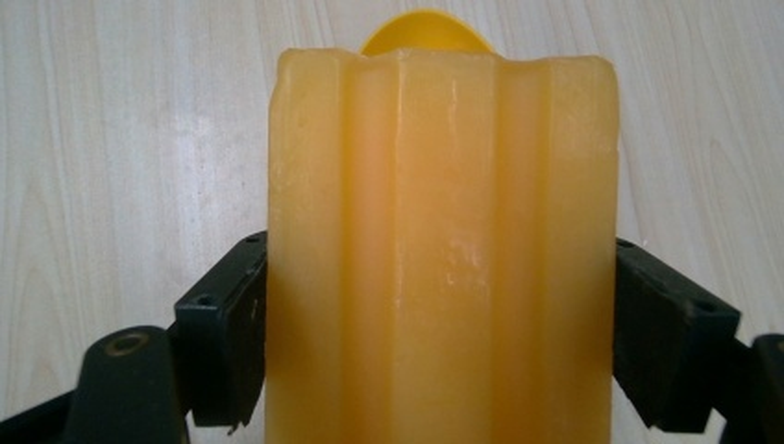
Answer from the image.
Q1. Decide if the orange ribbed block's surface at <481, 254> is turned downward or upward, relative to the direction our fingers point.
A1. upward

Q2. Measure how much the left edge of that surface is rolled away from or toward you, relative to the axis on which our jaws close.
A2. 4 deg toward me

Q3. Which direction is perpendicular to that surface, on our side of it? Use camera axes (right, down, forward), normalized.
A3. x=0.07, y=0.02, z=-1.00

